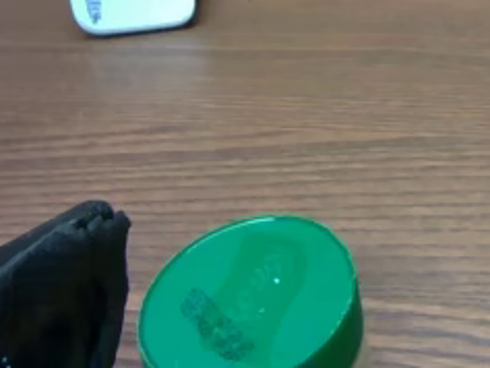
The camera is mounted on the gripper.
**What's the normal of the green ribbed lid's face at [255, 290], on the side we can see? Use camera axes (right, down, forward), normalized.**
[-0.17, -0.74, -0.65]

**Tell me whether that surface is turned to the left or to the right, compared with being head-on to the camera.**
Left.

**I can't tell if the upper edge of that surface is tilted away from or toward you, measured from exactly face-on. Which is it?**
Away.

